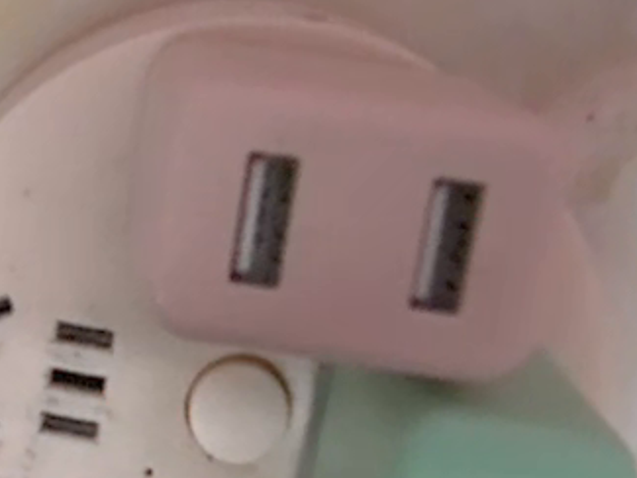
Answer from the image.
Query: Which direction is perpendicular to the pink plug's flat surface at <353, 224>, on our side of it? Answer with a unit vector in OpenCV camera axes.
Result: (0.16, 0.21, -0.96)
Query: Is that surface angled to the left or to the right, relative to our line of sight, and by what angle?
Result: 11 degrees to the right
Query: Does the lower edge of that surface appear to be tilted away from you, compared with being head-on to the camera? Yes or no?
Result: yes
